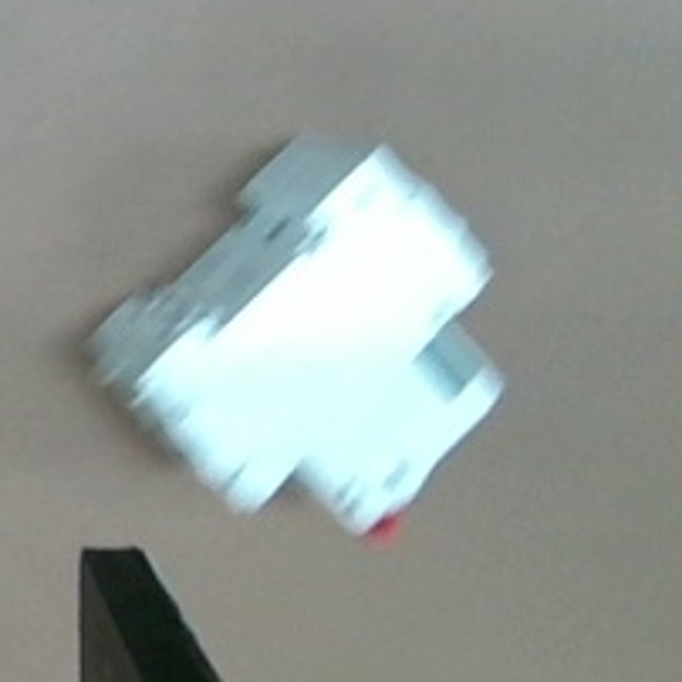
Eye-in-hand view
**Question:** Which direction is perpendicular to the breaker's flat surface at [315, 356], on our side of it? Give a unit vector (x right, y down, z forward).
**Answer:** [0.50, 0.22, -0.84]

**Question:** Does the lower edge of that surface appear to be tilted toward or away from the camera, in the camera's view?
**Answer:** Away.

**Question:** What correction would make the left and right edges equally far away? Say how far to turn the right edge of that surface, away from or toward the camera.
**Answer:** Turn it toward the camera by 30 degrees.

